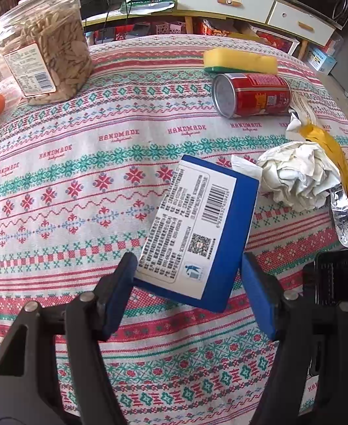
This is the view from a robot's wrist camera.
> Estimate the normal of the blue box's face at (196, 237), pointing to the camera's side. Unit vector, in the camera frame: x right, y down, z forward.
x=0.01, y=-0.29, z=-0.96
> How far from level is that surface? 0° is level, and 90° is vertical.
3 degrees
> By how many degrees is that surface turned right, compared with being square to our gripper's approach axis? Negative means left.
4
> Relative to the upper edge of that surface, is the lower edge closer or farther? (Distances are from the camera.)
Closer
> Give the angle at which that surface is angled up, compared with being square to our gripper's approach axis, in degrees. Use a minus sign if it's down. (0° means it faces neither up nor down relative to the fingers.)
34
